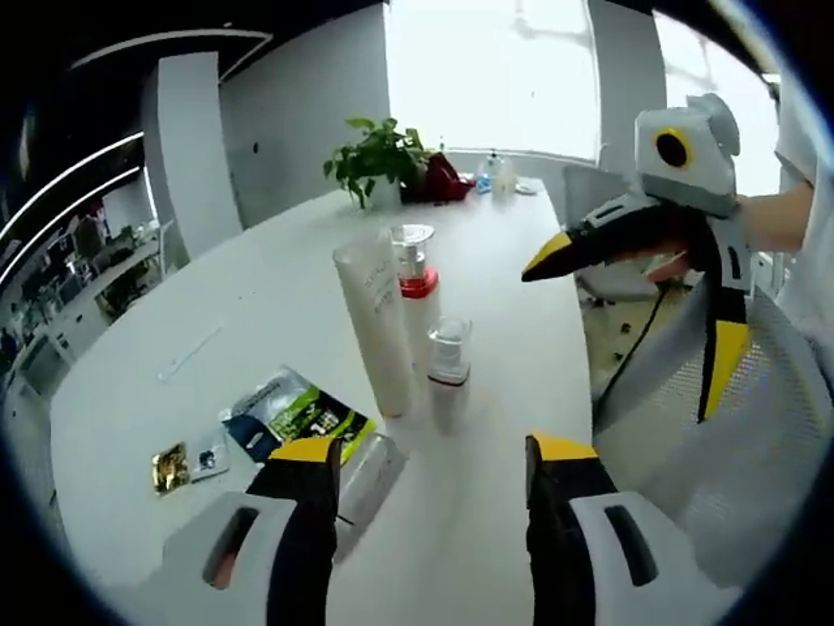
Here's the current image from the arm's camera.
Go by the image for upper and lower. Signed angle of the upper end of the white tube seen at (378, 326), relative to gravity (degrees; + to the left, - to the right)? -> 1
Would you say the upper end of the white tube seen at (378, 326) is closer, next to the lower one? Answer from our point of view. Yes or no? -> Yes.
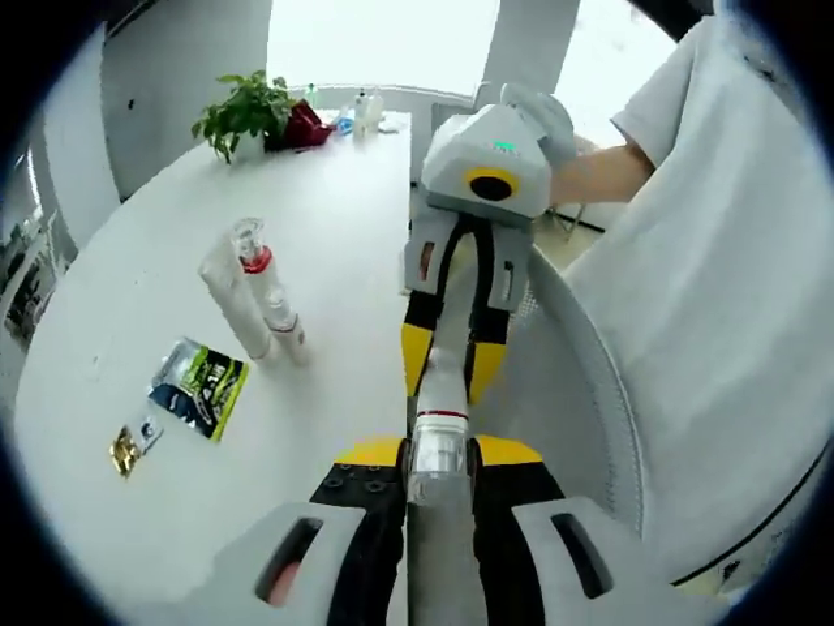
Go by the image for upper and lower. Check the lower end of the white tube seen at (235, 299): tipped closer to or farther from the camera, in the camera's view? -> Farther from the camera.
